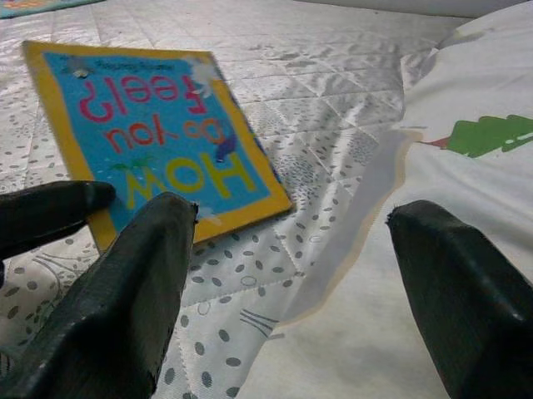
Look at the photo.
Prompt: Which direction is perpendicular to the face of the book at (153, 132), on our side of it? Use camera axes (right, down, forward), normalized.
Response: [0.50, -0.42, -0.76]

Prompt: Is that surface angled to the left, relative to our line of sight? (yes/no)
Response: no

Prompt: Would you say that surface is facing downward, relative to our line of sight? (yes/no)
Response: no

